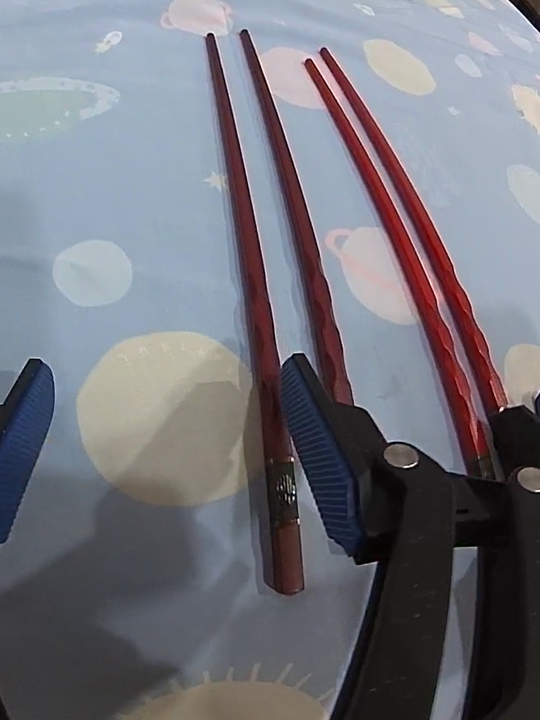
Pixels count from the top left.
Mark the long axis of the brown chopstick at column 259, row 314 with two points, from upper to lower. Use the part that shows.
column 208, row 34 and column 290, row 594
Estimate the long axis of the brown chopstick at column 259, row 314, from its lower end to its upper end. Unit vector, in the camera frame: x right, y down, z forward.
x=-0.14, y=-0.94, z=0.30
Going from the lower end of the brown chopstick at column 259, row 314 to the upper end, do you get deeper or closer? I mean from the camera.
deeper
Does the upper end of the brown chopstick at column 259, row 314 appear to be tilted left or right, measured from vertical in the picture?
left
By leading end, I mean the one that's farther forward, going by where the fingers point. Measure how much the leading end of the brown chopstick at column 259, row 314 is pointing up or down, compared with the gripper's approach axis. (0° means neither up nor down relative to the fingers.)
up by 41°
